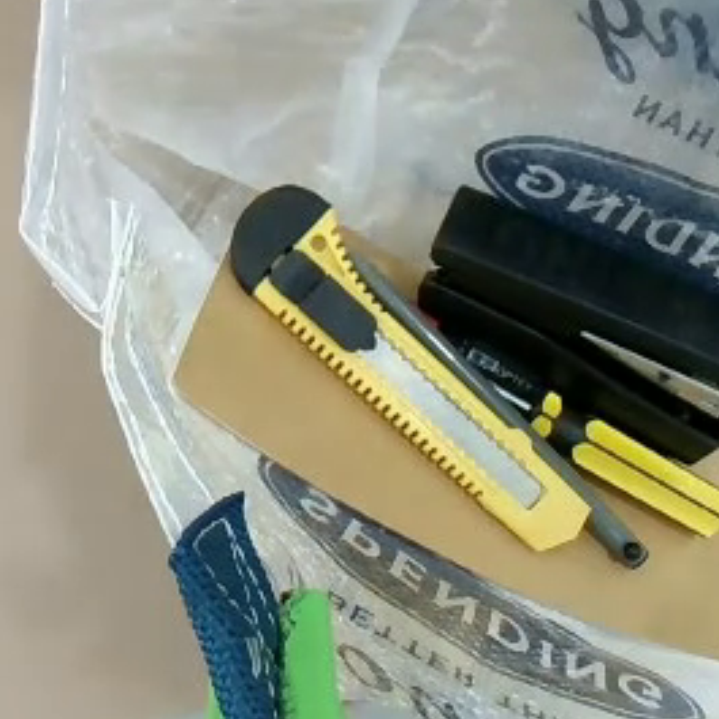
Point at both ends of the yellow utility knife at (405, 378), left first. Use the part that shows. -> (237, 217) and (571, 540)
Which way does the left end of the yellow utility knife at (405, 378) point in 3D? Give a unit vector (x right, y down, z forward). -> [-0.72, -0.69, -0.04]
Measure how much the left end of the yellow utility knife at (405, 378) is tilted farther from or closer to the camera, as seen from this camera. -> closer to the camera by 5 degrees
